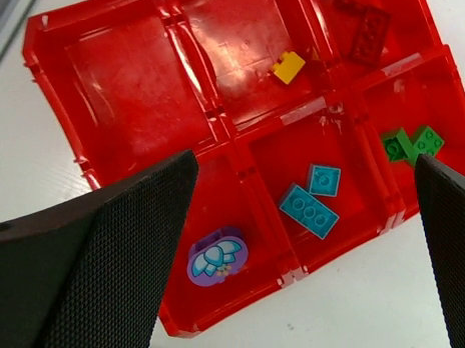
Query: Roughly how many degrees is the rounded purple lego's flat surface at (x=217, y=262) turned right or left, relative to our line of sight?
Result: 2 degrees right
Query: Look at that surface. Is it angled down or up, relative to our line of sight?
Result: Down
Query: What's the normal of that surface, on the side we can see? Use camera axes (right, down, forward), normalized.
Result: (0.05, 0.25, -0.97)
